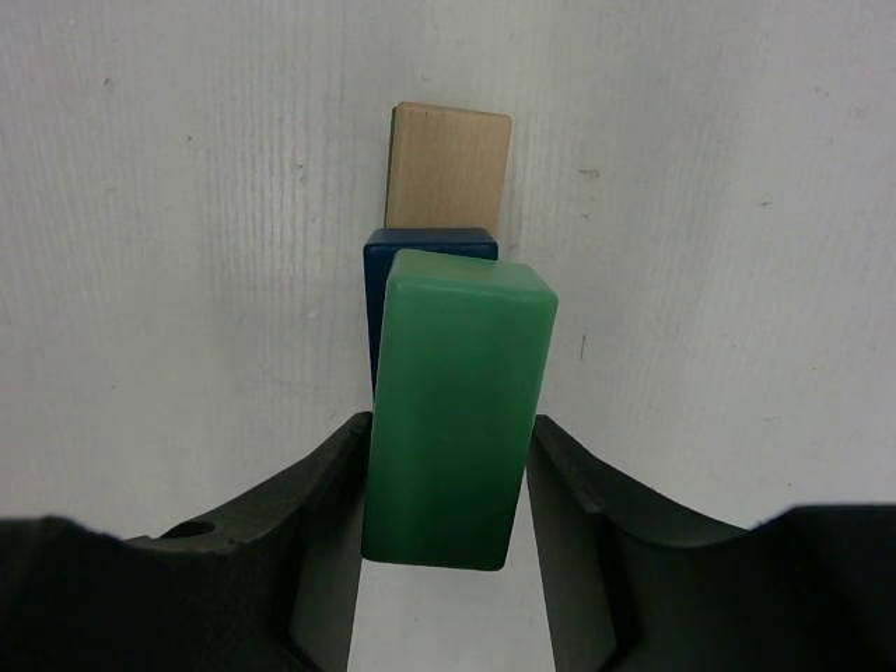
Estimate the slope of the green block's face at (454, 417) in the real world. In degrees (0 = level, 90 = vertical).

2 degrees

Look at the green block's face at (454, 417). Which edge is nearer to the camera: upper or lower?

the upper edge

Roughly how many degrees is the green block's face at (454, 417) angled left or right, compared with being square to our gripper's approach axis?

right by 5 degrees

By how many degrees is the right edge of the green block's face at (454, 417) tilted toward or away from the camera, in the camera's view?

away from the camera by 4 degrees

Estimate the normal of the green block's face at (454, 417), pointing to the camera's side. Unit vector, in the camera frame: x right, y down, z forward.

[0.06, 0.31, -0.95]

